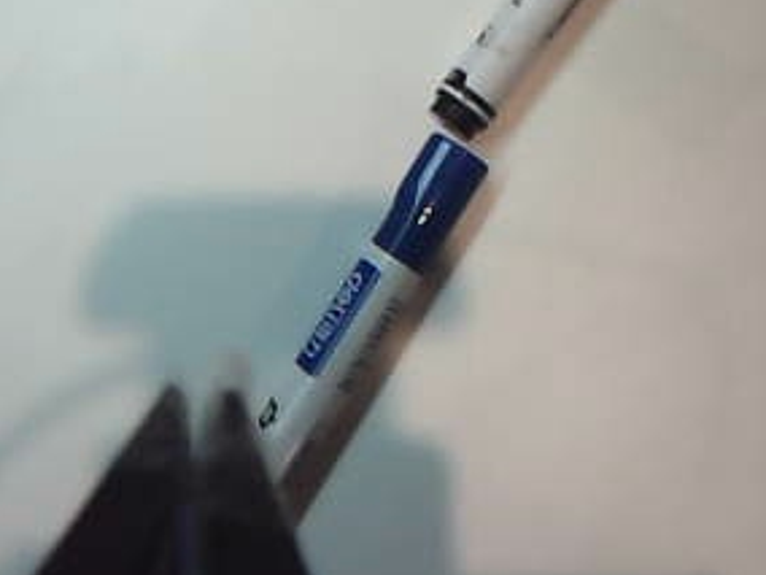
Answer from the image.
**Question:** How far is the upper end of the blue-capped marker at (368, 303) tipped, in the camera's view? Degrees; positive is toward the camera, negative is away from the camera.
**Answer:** 1

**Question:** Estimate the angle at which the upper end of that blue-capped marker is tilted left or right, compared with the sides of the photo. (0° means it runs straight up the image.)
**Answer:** 31 deg right

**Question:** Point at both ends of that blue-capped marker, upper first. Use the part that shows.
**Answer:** (463, 145) and (267, 473)

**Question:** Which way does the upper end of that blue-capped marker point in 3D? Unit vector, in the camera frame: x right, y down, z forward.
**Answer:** x=0.53, y=-0.85, z=-0.01

